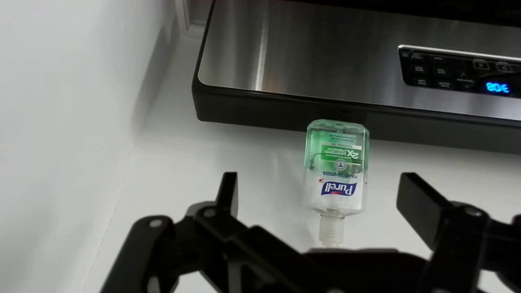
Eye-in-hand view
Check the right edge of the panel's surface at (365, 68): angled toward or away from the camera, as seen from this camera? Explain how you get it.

Normal (right, down, forward): [0.08, -0.46, -0.89]
Result: Away

